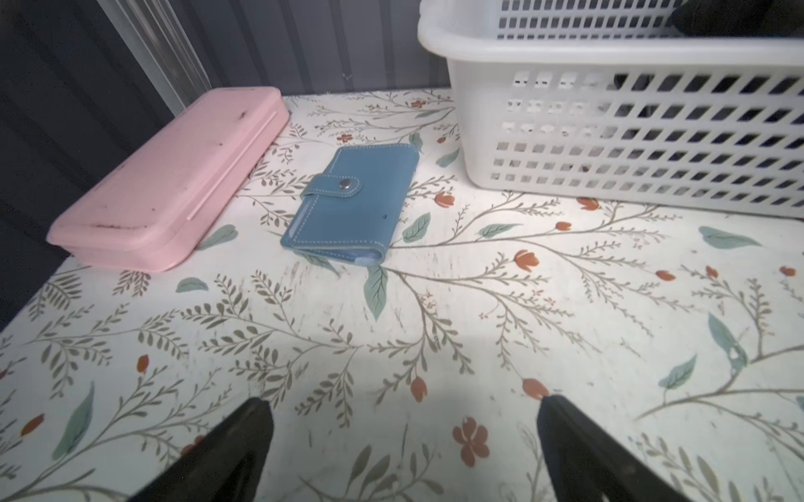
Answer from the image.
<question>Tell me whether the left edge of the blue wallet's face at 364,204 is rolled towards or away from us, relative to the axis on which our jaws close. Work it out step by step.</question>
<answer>Normal (right, down, forward): x=-0.15, y=-0.63, z=-0.76
Line between the fingertips: x=1.00, y=0.00, z=0.00
Result: Away.</answer>
